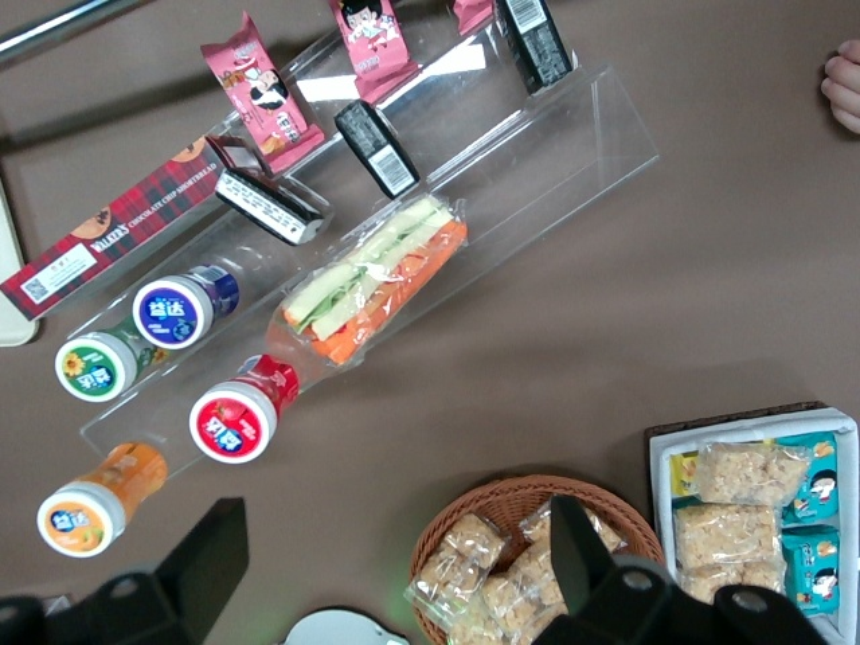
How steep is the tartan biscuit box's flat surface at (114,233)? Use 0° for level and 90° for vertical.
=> 2 deg
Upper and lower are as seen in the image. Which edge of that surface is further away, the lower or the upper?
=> lower
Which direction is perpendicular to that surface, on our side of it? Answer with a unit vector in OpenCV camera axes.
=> (-0.02, 0.31, -0.95)
